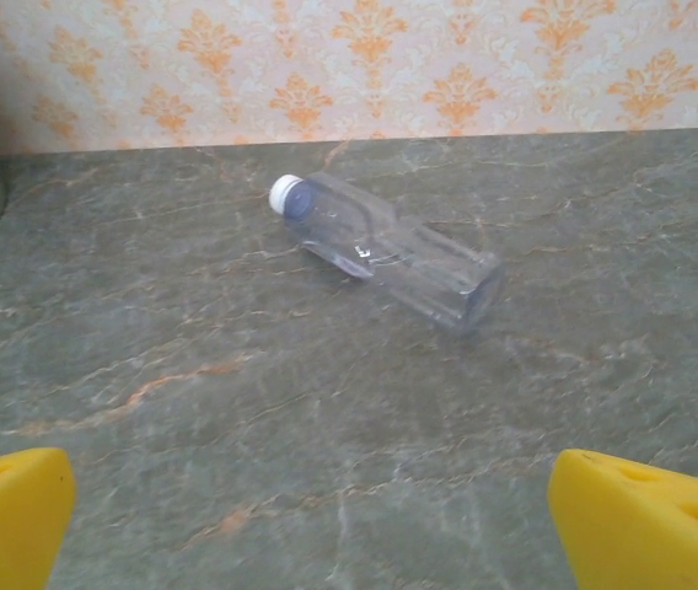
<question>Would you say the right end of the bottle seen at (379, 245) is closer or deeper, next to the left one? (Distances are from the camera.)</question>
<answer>closer</answer>
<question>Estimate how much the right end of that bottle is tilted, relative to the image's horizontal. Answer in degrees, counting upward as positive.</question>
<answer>-30</answer>
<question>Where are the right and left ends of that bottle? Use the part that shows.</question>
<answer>(489, 309) and (274, 184)</answer>
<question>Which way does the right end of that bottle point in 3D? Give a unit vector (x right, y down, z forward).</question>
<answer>[0.75, 0.50, -0.43]</answer>
